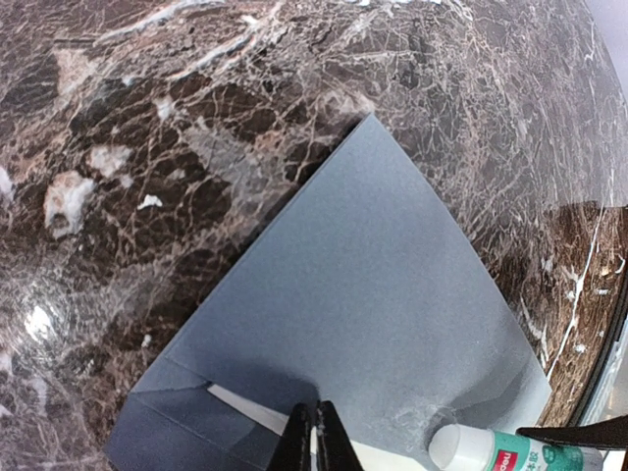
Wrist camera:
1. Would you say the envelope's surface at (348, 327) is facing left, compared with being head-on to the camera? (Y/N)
N
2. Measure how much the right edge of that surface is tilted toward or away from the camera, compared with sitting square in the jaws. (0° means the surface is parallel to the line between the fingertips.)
away from the camera by 25 degrees
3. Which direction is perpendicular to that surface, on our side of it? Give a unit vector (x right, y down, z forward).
[0.43, -0.01, -0.90]
